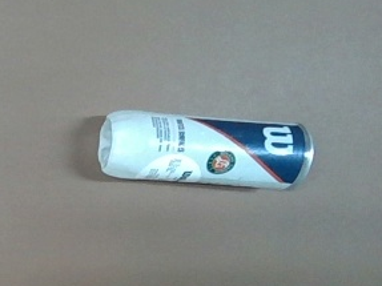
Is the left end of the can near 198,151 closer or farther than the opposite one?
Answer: Closer.
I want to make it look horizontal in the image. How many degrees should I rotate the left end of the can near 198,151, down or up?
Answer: Turn it 5 deg down.
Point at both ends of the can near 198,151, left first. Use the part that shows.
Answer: 99,143 and 312,160
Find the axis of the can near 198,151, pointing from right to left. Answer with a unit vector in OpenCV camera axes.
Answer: [-0.92, -0.11, -0.37]
